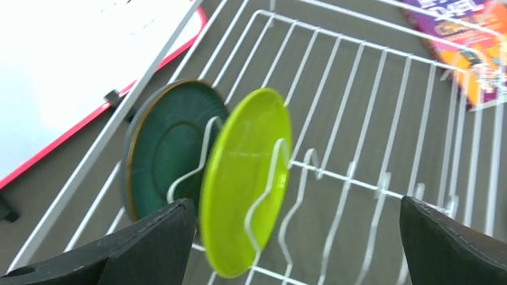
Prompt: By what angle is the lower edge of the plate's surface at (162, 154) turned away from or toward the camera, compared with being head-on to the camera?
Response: Away by 5°

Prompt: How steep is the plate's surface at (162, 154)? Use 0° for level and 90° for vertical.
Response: 61°

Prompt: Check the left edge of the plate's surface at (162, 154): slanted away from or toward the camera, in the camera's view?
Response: Toward

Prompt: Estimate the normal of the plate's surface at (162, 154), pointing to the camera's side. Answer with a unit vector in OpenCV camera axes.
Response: [0.80, 0.05, -0.59]

